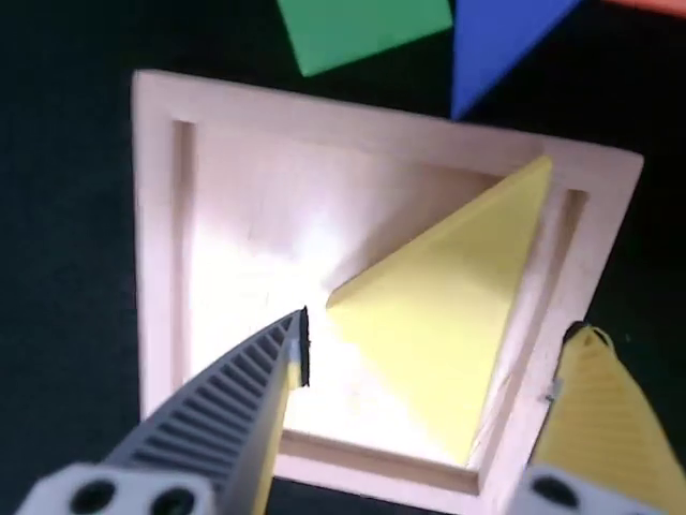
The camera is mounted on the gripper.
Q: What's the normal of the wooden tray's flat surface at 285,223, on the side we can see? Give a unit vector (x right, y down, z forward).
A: (-0.09, 0.40, -0.91)
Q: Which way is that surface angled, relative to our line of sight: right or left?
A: Left.
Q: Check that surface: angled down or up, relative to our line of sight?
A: Down.
